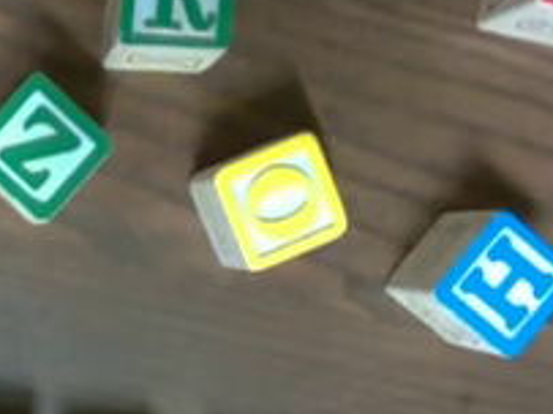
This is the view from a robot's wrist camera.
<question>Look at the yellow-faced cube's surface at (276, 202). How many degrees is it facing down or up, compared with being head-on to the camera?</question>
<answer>0°</answer>
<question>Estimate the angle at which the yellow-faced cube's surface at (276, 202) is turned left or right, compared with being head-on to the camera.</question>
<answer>right by 18°</answer>
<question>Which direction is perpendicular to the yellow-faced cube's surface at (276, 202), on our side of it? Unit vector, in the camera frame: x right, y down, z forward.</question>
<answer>[0.31, 0.01, -0.95]</answer>
